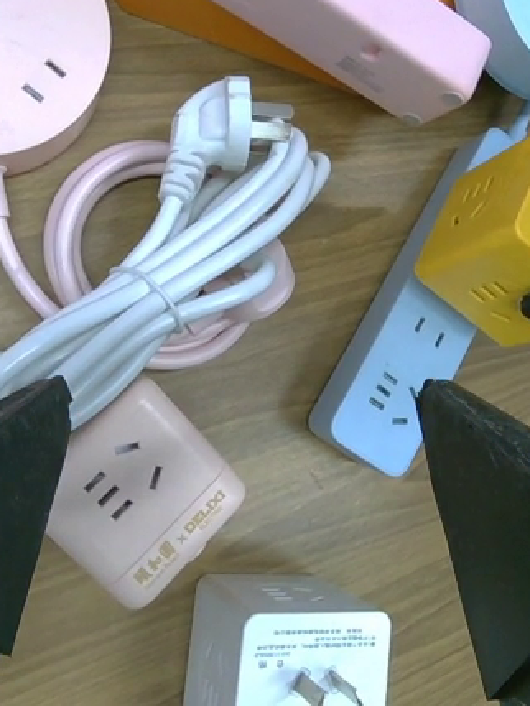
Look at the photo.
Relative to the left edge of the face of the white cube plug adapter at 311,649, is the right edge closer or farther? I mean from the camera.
farther

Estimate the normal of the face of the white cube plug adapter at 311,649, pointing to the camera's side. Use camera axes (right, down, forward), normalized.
x=0.38, y=-0.09, z=-0.92

